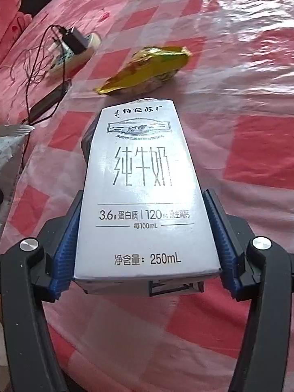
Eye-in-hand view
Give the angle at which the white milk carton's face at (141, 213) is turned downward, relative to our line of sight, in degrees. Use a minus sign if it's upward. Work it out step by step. Normal (right, down, forward): [-0.02, -0.63, -0.77]
Result: -35
